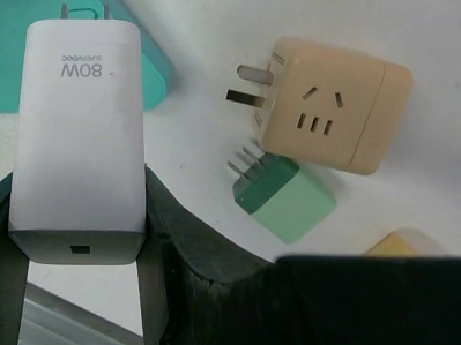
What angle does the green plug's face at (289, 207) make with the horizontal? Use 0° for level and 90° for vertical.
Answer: 3 deg
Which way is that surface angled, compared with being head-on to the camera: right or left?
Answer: right
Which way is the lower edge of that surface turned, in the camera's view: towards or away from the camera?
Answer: away from the camera
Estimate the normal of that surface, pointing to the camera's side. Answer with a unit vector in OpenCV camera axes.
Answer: (0.09, 0.39, -0.92)
